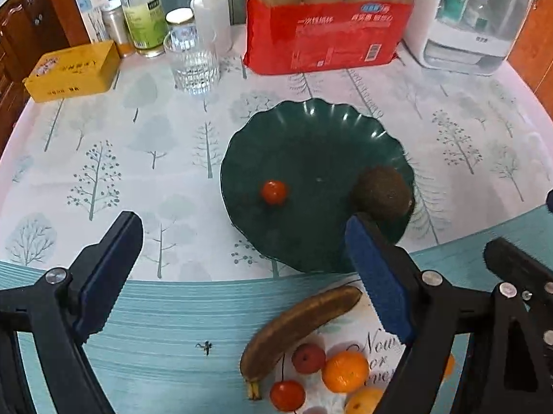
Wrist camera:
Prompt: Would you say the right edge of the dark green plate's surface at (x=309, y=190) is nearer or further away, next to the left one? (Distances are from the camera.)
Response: further away

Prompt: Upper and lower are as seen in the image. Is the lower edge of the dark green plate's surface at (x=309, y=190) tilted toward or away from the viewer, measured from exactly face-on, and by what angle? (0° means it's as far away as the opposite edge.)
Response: toward by 27 degrees

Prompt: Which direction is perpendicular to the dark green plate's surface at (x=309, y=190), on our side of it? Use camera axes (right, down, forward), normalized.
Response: x=0.08, y=-0.40, z=-0.91

